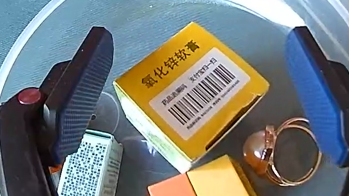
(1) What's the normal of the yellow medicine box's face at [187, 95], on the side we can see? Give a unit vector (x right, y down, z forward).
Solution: [-0.01, -0.29, -0.96]
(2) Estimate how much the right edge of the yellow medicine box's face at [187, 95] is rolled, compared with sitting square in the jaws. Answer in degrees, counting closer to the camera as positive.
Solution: -3
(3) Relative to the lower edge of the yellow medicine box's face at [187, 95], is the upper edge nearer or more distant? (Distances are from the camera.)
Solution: More distant.
